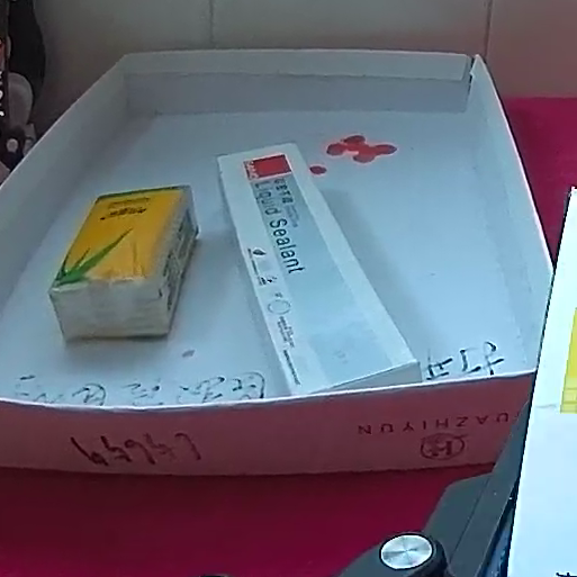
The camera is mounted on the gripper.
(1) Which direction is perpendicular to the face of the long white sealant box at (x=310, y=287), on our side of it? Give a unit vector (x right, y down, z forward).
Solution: (-0.10, -0.81, -0.58)
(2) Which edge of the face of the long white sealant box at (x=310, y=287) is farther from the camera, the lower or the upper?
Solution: the upper edge
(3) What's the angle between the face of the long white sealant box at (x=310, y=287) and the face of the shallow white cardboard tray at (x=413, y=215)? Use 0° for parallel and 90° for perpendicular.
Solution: 1°
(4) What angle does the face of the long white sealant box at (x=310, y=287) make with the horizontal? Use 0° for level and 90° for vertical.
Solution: 2°
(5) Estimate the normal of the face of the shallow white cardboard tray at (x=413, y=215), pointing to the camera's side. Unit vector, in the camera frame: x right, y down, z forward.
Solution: (-0.11, -0.80, -0.59)
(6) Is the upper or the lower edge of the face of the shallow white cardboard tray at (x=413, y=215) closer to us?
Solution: the lower edge
